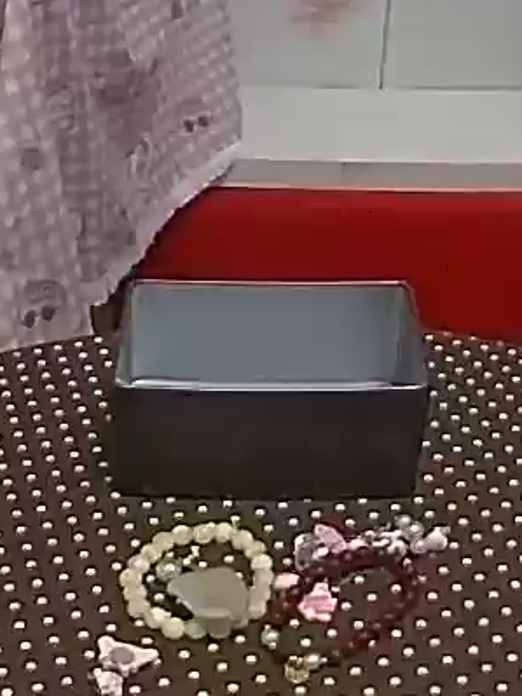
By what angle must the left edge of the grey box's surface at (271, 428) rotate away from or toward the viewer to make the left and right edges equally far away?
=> turn it away from the viewer by 1 deg
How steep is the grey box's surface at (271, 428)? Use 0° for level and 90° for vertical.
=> 90 deg
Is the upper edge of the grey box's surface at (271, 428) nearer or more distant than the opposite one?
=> nearer
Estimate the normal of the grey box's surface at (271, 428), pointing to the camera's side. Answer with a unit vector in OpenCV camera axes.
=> x=0.01, y=0.57, z=-0.82
